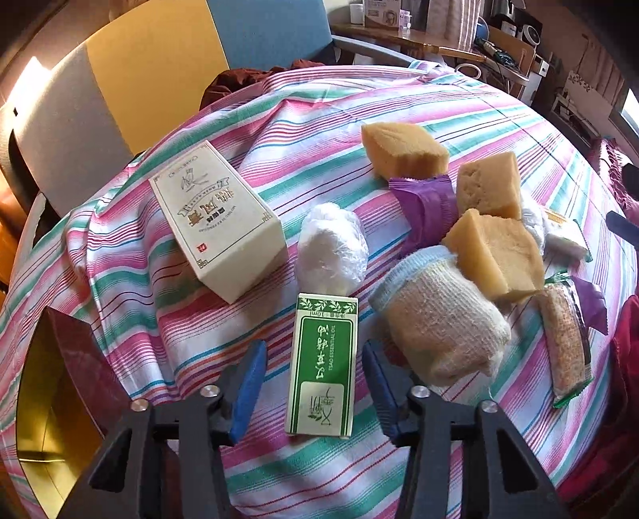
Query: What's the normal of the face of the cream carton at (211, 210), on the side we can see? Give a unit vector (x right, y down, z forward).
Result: x=0.02, y=-0.38, z=-0.92
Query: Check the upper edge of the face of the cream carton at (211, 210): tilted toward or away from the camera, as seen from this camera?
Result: Away.
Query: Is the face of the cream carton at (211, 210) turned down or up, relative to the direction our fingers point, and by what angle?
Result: Up by 33°.
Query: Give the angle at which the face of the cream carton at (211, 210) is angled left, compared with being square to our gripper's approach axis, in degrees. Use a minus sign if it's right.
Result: 1
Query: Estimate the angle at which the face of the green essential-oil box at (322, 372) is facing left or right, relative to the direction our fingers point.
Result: Right by 1°.
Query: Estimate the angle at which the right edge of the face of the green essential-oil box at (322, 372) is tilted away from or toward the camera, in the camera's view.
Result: Away by 3°.
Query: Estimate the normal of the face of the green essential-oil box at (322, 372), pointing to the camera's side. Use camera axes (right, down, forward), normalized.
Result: x=0.04, y=-0.50, z=-0.87
